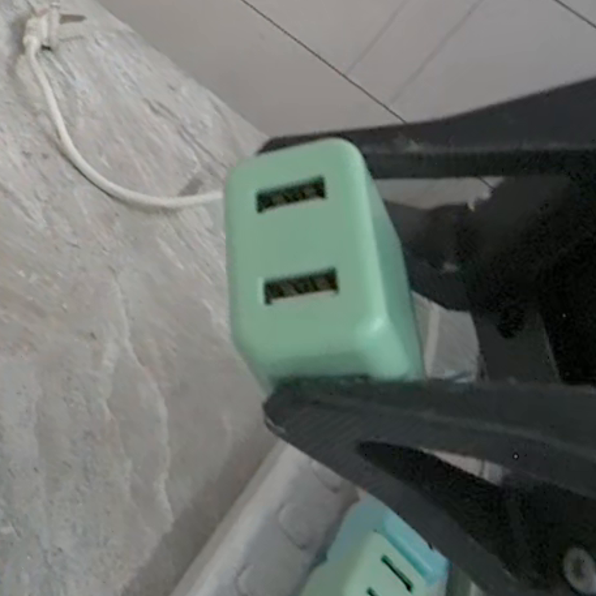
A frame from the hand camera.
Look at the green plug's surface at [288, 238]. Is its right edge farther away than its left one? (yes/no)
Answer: No
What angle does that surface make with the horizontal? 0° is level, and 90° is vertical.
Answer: 52 degrees
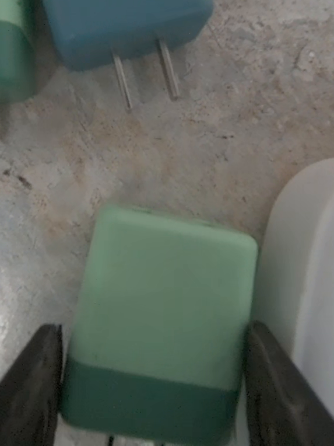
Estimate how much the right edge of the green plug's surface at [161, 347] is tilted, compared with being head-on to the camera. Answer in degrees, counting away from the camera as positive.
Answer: 4
